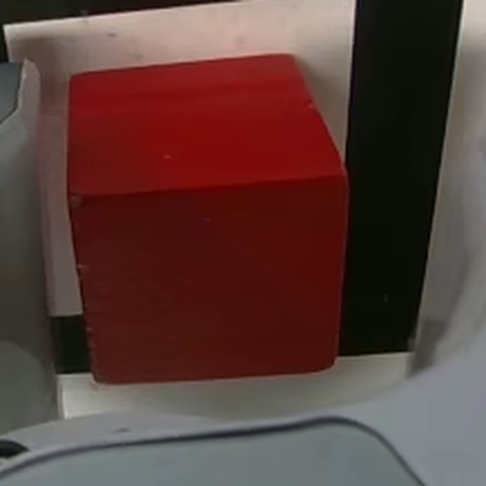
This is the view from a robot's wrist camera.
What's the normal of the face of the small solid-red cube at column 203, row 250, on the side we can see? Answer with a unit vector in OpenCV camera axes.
(0.13, 0.57, -0.81)

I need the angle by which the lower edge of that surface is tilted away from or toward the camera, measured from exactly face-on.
away from the camera by 35 deg

